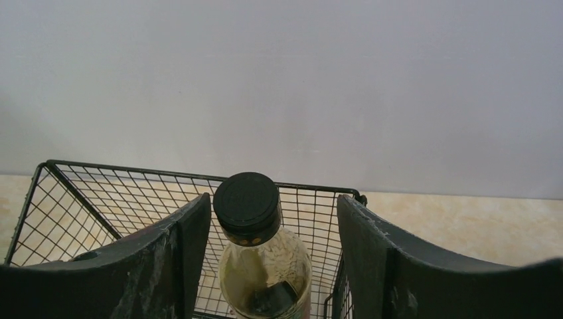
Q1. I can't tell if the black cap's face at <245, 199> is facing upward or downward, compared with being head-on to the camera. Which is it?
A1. upward

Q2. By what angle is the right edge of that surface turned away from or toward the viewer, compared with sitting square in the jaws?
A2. toward the viewer by 3 degrees

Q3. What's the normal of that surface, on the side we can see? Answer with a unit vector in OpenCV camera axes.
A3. [-0.05, -0.61, -0.79]

